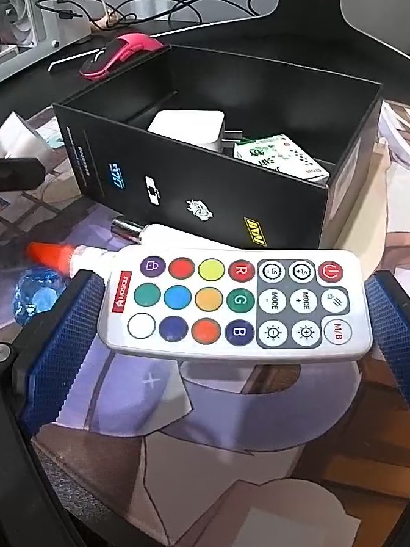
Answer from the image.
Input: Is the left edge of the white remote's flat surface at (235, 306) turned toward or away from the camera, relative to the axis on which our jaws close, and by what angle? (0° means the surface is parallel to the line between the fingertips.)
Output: 0°
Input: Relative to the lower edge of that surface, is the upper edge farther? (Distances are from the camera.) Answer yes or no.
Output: yes
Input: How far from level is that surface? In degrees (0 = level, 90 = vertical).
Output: 6°
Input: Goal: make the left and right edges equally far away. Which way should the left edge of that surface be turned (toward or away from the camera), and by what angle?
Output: 0°
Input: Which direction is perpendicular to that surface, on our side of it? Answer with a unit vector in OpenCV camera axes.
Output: [-0.06, -0.53, -0.85]
